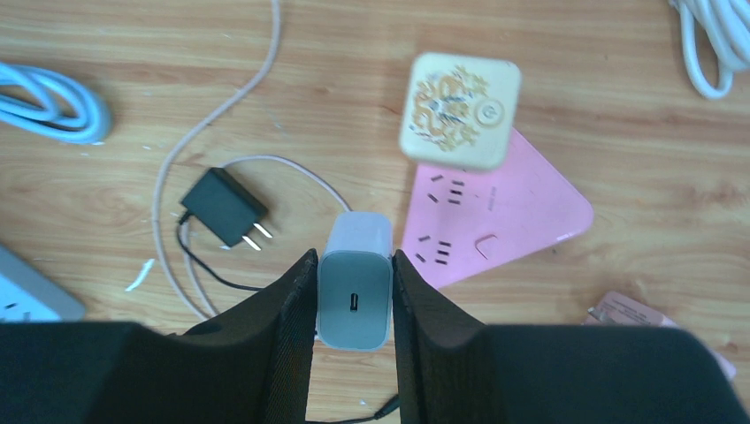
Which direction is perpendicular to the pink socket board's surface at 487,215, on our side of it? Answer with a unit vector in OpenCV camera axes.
x=-0.13, y=0.04, z=-0.99
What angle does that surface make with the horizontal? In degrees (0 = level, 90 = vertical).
8 degrees
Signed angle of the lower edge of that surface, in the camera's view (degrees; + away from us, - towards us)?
3
